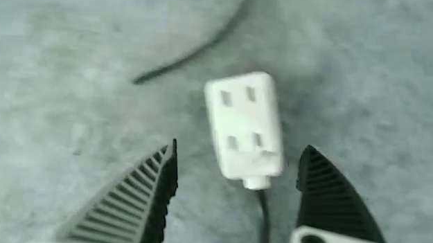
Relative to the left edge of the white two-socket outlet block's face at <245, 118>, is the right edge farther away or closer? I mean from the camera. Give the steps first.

Normal (right, down, forward): [-0.26, -0.07, -0.96]
Result: closer

